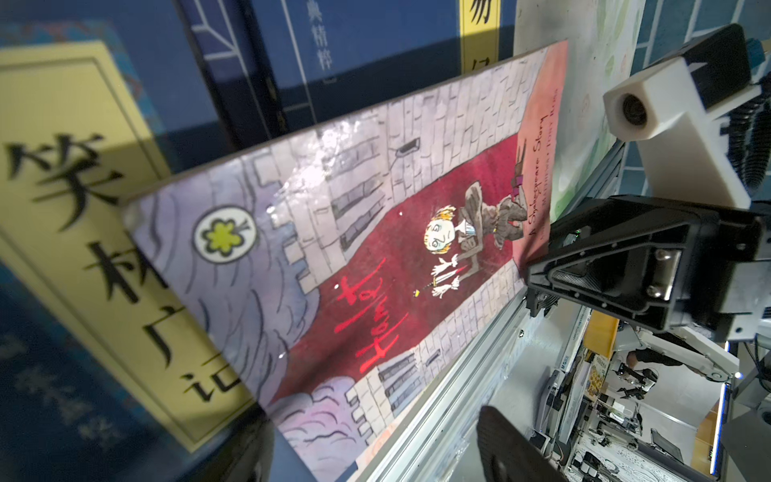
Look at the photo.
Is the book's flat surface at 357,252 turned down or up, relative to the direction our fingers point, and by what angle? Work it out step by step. Normal (right, down, forward): [0.65, 0.26, -0.72]
Fingers: [-0.05, -0.38, 0.92]
Result: 3 degrees up
